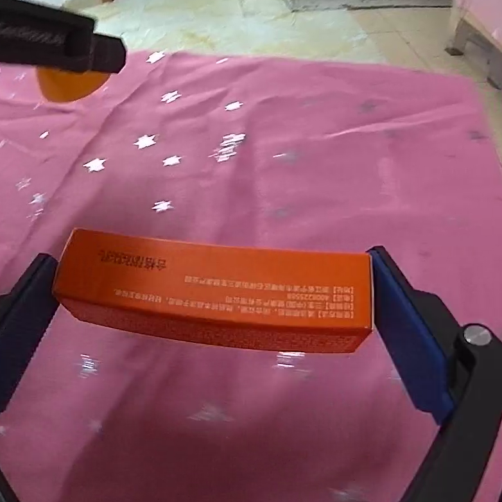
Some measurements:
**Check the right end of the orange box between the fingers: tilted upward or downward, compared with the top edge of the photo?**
Downward

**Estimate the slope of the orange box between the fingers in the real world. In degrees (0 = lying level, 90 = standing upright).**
3°

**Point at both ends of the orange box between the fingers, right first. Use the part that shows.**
(374, 310) and (57, 264)

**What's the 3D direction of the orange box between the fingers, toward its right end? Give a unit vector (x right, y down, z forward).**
x=0.99, y=0.12, z=-0.06

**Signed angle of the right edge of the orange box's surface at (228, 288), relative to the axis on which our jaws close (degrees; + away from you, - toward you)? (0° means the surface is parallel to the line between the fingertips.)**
-6

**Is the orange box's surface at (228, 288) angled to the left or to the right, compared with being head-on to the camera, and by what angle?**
3° to the left

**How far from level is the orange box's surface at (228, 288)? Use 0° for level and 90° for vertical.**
5°

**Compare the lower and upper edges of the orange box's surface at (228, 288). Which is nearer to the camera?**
The lower edge

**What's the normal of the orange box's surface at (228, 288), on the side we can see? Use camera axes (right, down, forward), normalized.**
x=0.00, y=-0.46, z=-0.89

